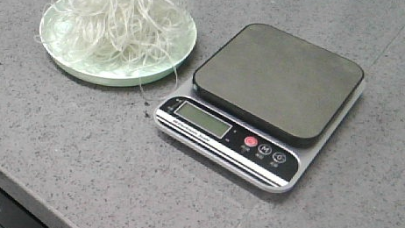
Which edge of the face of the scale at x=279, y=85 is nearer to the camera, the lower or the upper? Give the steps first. Normal (right, down, forward): (0.17, -0.71, -0.69)
Result: Lower
